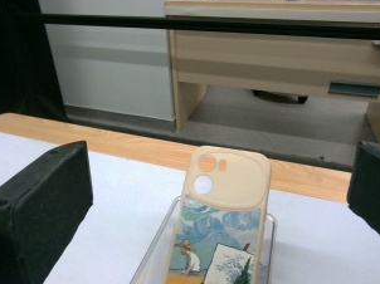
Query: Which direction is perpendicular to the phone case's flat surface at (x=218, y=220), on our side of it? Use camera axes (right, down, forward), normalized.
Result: (-0.23, -0.34, -0.91)
